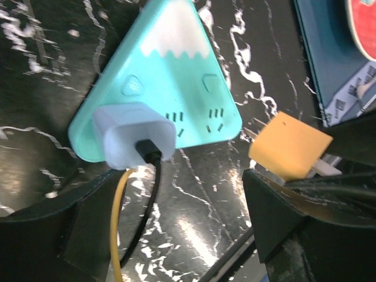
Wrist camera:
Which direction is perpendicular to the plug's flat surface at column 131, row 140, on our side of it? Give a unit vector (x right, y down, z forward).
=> [0.50, 0.21, -0.84]
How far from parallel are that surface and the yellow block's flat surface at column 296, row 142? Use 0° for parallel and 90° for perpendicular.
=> 58 deg.
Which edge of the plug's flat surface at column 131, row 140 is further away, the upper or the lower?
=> Lower.
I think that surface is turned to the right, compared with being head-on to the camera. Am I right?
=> Yes.
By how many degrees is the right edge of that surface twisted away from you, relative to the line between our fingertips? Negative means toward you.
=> 30
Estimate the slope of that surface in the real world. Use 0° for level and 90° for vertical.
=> 2 deg.
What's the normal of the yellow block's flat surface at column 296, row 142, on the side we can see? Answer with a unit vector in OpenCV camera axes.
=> [-0.11, -0.54, -0.84]
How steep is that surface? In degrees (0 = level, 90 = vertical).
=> 56 deg.
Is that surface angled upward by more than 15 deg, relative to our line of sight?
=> Yes.
